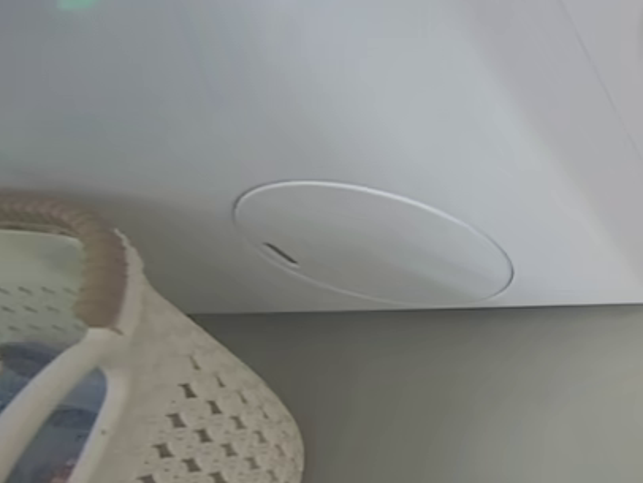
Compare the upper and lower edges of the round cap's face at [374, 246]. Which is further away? Lower.
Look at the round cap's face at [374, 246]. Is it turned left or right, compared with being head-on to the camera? Left.
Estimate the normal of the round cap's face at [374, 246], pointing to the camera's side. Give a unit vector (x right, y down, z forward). (-0.33, 0.85, -0.42)
